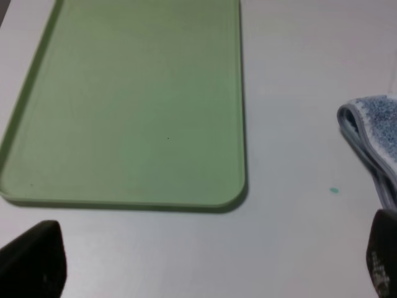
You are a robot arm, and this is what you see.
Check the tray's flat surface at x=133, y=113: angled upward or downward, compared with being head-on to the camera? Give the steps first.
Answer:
Normal (right, down, forward): (0.03, -0.56, -0.83)
Result: Upward.
